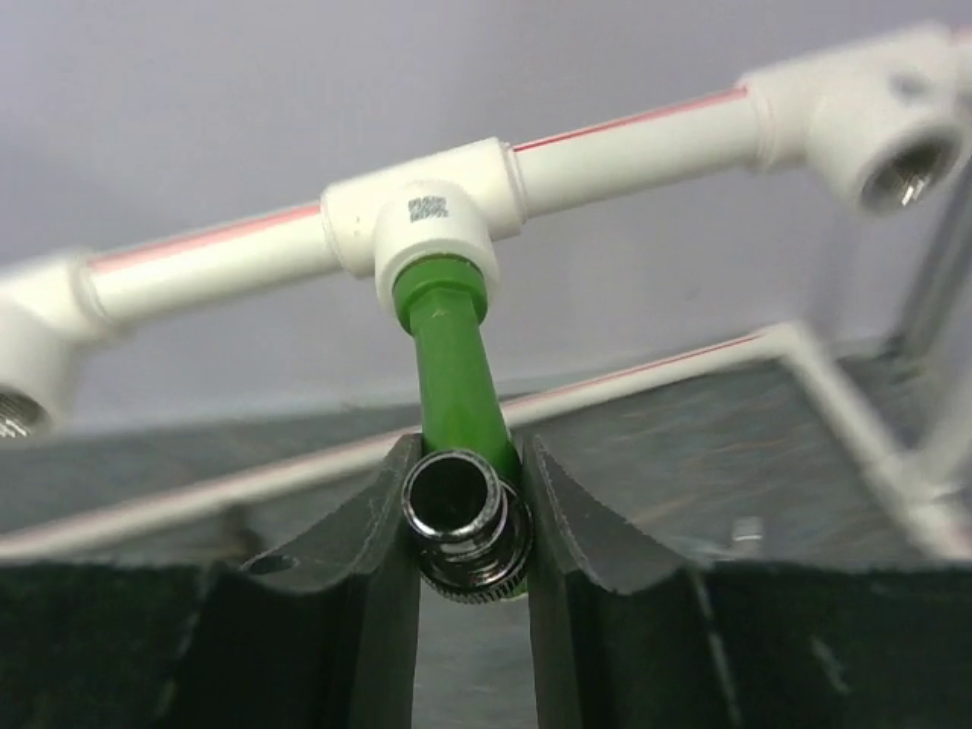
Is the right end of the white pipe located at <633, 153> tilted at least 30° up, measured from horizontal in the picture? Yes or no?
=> no
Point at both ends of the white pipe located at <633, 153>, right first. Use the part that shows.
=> <758, 119> and <521, 184>
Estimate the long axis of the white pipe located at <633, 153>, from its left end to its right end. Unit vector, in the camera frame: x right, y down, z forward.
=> x=0.96, y=-0.28, z=0.03
